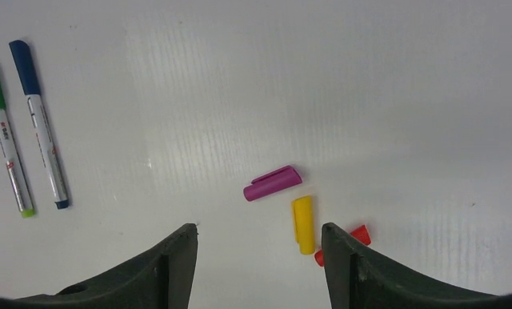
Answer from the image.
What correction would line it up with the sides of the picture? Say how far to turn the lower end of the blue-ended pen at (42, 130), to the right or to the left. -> turn it left by 15 deg
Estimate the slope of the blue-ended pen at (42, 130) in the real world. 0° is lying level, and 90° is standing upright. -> 0 deg
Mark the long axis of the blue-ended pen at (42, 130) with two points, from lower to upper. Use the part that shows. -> (63, 208) and (17, 40)
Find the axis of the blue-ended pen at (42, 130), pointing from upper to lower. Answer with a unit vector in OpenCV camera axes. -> [0.14, 0.99, 0.07]
